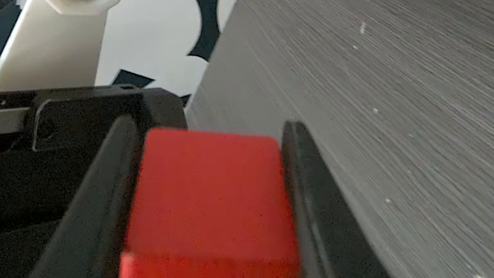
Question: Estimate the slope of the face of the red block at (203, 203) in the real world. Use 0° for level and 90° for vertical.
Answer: 66 degrees

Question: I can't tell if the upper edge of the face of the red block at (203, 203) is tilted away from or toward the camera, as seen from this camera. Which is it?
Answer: away

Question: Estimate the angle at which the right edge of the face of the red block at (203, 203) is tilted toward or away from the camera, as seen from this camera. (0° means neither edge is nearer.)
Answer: 3 degrees away

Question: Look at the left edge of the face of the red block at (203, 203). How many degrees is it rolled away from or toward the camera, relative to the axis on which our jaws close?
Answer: 3 degrees toward

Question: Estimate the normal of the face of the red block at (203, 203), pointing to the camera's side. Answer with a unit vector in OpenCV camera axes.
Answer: [0.08, -0.77, -0.63]

